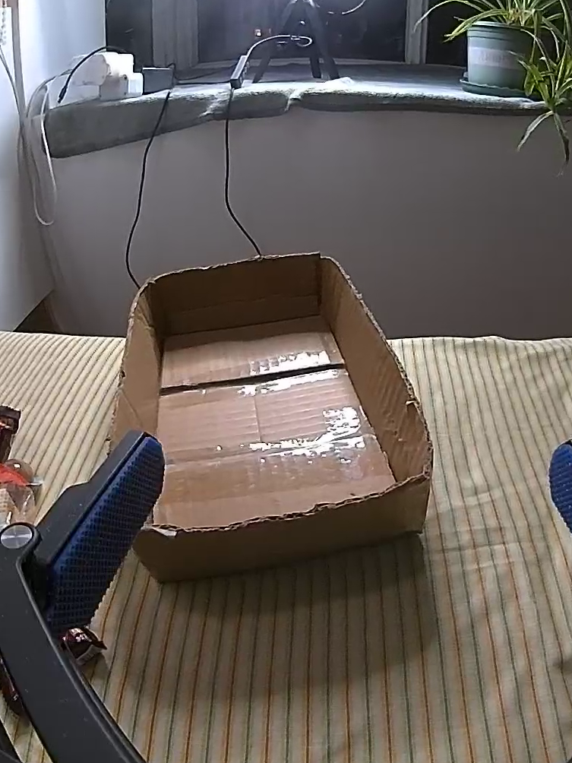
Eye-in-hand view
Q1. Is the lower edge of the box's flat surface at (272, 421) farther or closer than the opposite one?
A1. Closer

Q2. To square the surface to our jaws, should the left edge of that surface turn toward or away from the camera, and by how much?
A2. Turn it toward the camera by 1°

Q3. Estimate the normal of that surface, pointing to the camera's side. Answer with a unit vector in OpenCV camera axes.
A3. (-0.10, -0.74, -0.66)

